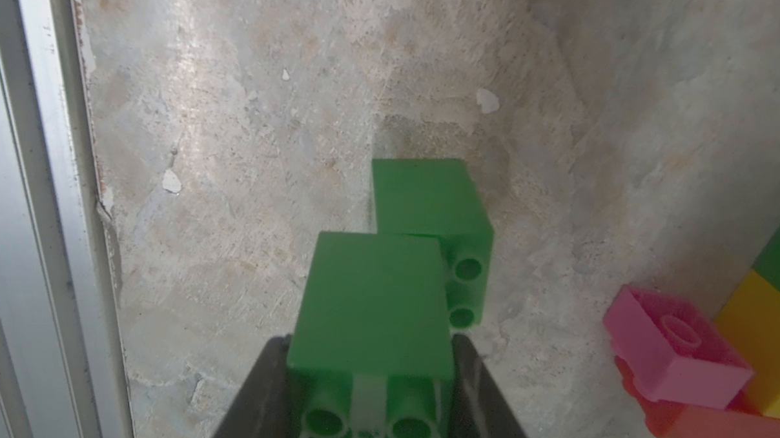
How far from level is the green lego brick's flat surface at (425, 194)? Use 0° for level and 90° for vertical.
88°.

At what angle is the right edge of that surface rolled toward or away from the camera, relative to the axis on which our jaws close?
Toward the camera by 2°.

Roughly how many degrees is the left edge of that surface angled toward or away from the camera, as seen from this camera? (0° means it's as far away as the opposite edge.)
Toward the camera by 4°.

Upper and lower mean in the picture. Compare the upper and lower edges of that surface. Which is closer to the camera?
The lower edge.

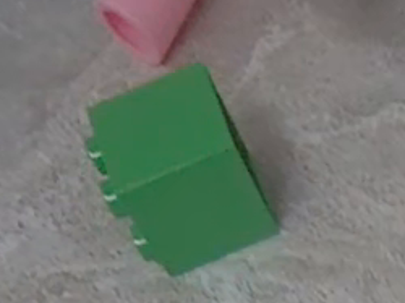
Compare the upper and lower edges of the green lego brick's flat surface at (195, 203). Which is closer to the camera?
The upper edge.

